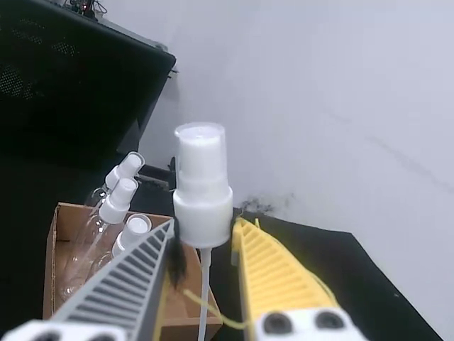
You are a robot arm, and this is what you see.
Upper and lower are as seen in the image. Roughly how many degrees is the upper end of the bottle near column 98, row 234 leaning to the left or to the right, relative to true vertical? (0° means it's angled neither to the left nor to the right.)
To the right by 5°
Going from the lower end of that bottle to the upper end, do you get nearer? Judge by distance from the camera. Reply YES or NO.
YES
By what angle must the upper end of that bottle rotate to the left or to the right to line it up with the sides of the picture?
Turn it to the left by 31°
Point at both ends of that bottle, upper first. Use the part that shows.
column 132, row 178 and column 59, row 299
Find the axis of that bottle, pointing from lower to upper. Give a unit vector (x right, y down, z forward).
[0.55, -0.73, -0.41]
